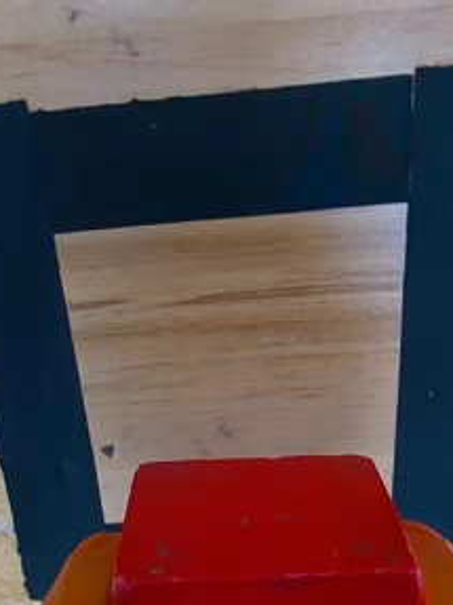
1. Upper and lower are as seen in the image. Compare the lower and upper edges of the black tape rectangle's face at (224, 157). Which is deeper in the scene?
Lower.
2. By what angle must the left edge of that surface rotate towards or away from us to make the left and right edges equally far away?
Turn it towards us by 1 degree.
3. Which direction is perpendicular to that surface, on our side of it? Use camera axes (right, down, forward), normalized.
(-0.01, 0.33, -0.95)
